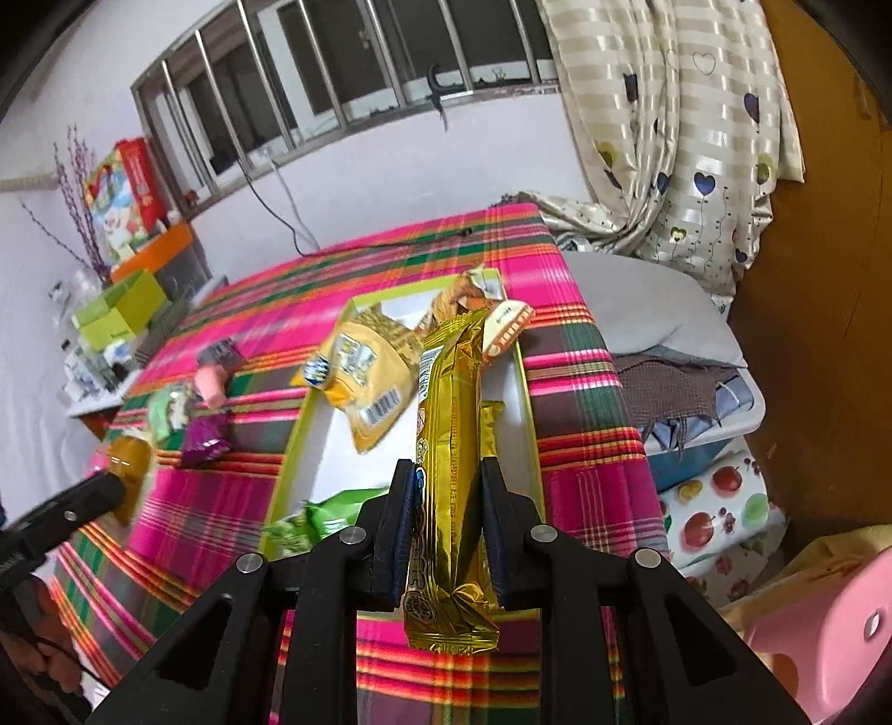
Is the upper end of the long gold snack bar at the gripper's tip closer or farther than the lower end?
farther
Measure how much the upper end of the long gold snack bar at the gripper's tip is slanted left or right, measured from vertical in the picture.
1° right
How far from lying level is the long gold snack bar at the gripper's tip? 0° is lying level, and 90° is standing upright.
11°
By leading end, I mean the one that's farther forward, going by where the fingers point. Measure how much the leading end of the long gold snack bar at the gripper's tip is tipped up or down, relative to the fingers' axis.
41° up
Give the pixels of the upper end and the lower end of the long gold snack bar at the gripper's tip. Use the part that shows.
(453, 305) and (446, 654)
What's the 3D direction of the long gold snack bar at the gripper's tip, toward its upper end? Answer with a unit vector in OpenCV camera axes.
x=0.02, y=-0.80, z=0.60
